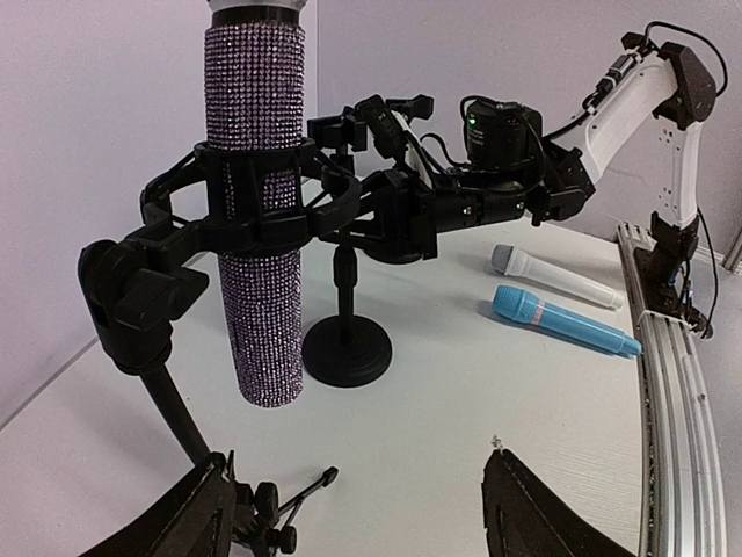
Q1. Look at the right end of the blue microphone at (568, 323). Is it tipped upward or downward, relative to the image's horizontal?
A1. down

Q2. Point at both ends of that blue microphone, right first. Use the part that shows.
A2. (641, 352) and (495, 295)

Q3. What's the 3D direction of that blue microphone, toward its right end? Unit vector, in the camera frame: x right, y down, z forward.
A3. x=0.90, y=0.35, z=-0.26

